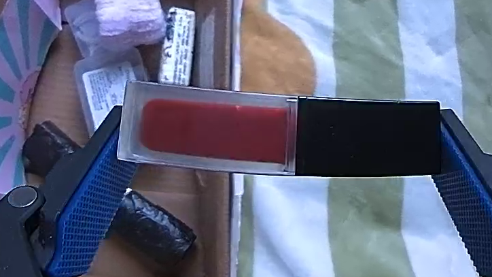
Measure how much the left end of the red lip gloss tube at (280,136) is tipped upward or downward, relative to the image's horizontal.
up by 4°
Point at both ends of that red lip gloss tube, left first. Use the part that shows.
(120,119) and (441,140)
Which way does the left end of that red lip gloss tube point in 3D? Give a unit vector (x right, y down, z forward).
x=-1.00, y=-0.08, z=-0.01
